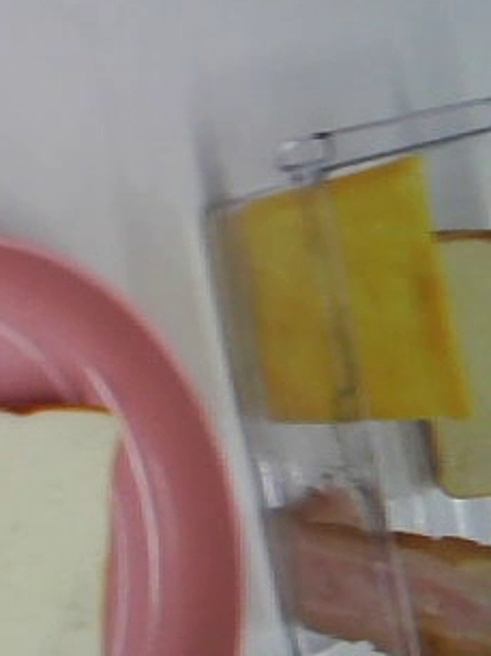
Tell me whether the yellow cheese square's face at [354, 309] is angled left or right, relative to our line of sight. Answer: left
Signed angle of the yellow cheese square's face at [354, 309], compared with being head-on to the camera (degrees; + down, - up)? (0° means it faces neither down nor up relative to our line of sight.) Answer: 13
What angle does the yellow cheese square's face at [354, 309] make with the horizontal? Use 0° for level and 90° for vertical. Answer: 83°
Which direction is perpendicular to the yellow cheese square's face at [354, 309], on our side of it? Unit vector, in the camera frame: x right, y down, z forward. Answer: (-0.69, 0.18, -0.70)
